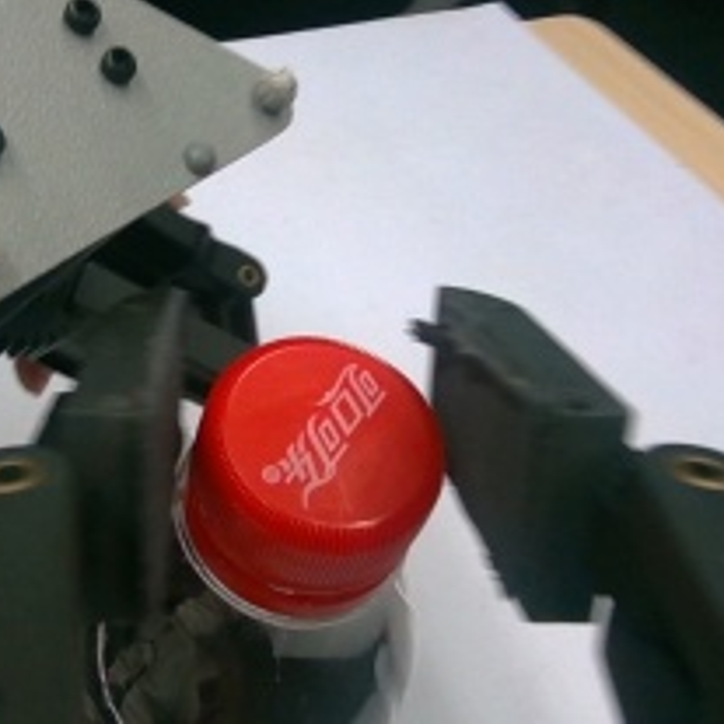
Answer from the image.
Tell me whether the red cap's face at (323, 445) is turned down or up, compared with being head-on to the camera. up
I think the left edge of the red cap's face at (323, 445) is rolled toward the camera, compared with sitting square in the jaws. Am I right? yes
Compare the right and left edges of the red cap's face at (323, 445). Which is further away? right
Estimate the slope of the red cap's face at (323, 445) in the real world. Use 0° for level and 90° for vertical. 9 deg
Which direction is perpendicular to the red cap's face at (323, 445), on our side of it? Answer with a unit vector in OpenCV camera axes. [0.33, -0.63, -0.70]
